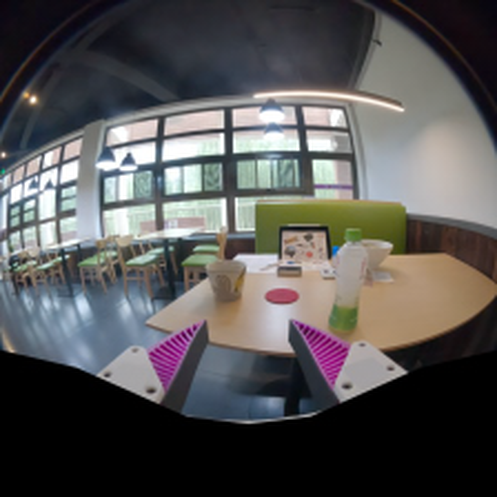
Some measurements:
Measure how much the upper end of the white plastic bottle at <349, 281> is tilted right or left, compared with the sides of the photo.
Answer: 7° right
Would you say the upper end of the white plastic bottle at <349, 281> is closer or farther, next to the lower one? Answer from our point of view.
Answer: closer
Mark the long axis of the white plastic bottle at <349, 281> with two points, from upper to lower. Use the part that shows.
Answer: <353, 229> and <340, 332>
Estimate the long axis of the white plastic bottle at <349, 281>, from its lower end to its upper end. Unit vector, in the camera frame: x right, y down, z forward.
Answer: [-0.04, -0.98, -0.21]
